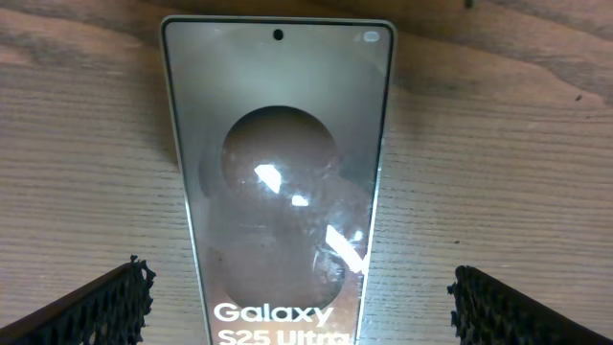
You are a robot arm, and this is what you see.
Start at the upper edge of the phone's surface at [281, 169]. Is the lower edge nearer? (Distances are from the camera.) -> No.
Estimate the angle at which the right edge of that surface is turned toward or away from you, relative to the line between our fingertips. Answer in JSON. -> {"direction": "away", "degrees": 1}
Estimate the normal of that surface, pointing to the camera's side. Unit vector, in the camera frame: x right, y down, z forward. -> [0.01, 0.41, -0.91]
